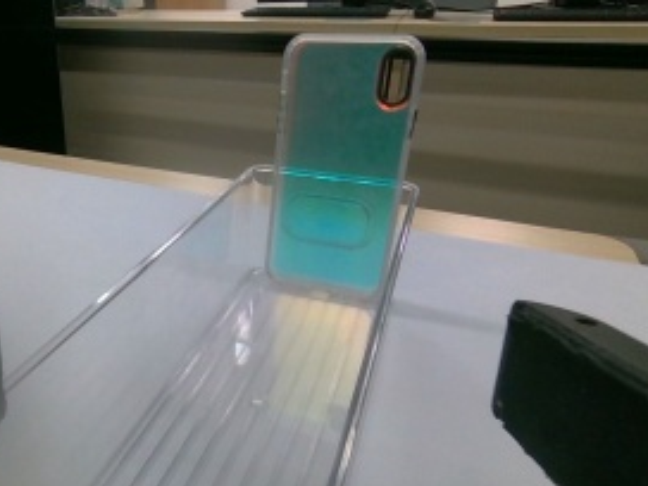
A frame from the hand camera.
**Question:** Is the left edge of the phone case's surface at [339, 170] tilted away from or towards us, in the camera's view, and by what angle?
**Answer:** Away by 7 degrees.

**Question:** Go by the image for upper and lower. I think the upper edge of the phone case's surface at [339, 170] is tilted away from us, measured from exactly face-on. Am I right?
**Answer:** No.

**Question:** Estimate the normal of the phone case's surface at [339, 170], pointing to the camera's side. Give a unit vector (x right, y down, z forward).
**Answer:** [-0.14, 0.35, -0.92]

